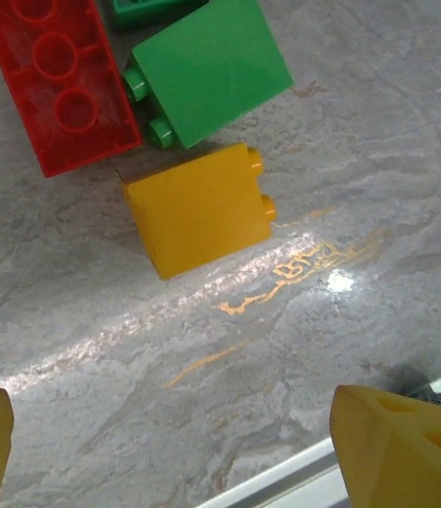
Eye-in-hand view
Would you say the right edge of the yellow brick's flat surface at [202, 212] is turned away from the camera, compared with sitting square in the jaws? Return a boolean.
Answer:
True
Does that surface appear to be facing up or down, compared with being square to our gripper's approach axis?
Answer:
Up
